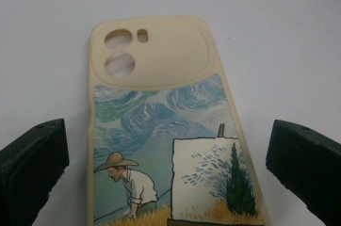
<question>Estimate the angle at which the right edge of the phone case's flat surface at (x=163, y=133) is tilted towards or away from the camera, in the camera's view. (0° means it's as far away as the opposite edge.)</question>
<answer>3° away from the camera.</answer>
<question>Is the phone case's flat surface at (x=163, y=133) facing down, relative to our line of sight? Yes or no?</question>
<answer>No.</answer>
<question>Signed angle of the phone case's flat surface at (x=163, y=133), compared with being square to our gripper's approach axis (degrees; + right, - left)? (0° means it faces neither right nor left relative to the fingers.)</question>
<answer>-2</answer>
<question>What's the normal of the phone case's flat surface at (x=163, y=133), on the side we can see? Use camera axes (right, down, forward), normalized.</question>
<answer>(0.07, -0.44, -0.89)</answer>
